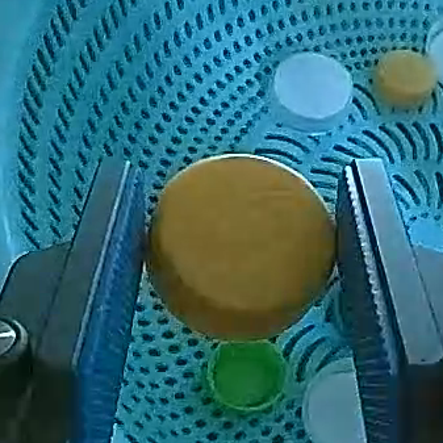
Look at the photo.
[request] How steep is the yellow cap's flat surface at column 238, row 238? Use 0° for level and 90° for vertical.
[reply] 12 deg.
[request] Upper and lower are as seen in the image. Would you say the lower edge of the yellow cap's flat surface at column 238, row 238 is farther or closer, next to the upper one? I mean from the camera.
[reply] Closer.
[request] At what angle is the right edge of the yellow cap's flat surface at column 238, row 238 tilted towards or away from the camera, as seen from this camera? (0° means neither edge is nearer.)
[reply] Away by 1 deg.
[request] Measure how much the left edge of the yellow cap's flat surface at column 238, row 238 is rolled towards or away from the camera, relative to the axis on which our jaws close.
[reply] 0 deg.
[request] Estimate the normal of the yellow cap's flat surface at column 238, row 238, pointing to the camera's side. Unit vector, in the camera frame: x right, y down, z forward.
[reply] (0.01, -0.27, -0.96)
